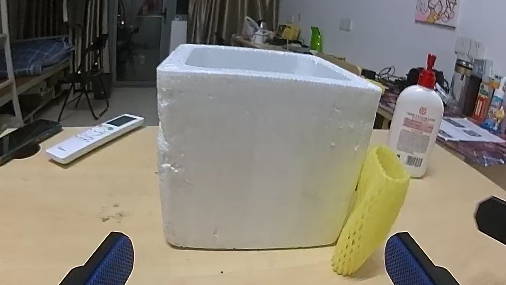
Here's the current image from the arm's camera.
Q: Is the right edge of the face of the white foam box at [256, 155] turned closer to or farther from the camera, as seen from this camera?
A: farther
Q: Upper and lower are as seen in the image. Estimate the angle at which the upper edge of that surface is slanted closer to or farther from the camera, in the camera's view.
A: closer by 27°
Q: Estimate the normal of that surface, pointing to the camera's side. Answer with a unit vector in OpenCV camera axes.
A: [0.12, 0.41, -0.90]
